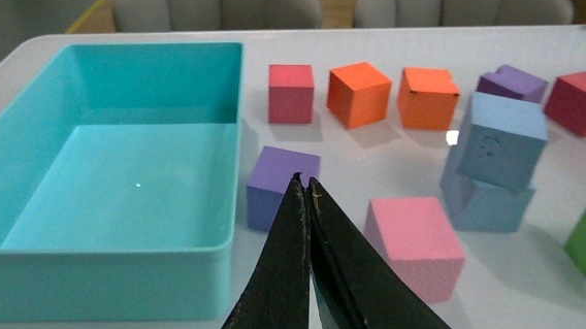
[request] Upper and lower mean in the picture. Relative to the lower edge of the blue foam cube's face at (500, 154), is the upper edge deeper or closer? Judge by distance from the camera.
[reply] Closer
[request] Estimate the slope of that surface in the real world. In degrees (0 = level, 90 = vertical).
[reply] 89 degrees
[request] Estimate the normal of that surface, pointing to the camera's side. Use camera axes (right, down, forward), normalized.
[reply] (-0.39, 0.58, -0.71)
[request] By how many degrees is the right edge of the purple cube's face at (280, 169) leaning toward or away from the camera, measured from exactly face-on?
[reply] Away from the camera by 7 degrees
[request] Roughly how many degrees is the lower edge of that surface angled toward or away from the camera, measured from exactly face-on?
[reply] Toward the camera by 48 degrees
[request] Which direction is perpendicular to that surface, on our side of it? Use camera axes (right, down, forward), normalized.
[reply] (0.10, -0.75, -0.65)
